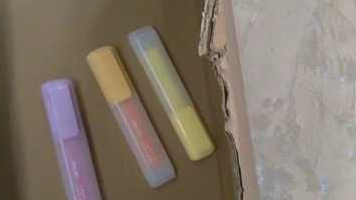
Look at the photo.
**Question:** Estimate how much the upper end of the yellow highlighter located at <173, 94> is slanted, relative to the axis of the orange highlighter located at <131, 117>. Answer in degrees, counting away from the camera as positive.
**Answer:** 4

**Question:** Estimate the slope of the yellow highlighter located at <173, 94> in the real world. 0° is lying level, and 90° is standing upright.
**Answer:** 4°

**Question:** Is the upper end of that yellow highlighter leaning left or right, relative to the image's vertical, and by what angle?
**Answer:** left by 27°

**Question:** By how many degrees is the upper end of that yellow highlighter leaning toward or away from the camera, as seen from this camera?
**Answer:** away from the camera by 6°

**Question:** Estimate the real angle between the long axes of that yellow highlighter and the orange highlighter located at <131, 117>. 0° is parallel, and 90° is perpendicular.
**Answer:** 4°

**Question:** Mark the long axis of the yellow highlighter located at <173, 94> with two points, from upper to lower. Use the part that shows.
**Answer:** <139, 29> and <205, 157>

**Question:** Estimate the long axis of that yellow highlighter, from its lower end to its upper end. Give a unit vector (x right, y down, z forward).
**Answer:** x=-0.45, y=-0.89, z=0.08

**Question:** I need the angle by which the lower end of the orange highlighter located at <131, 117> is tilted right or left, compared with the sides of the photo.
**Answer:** right by 26°

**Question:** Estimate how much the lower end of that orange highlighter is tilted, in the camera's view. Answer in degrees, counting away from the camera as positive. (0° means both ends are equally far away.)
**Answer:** -2

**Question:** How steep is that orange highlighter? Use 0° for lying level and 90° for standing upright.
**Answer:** 0°

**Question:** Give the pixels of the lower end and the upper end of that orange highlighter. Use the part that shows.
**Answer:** <163, 183> and <98, 48>

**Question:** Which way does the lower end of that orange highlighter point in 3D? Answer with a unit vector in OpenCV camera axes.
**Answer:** x=0.42, y=0.91, z=-0.02

